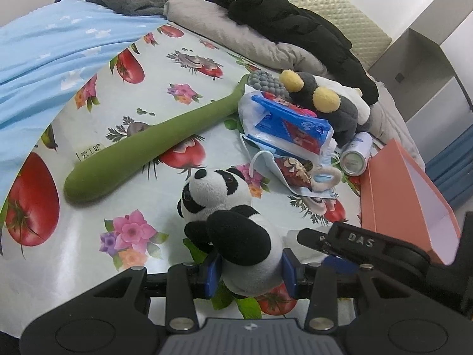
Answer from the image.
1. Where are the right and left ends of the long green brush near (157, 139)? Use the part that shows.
(257, 94) and (66, 197)
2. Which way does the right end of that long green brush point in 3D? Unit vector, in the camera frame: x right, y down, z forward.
x=0.47, y=-0.46, z=0.75
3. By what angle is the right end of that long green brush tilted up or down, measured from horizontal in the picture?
Up by 28°.
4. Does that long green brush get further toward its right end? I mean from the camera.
Yes.
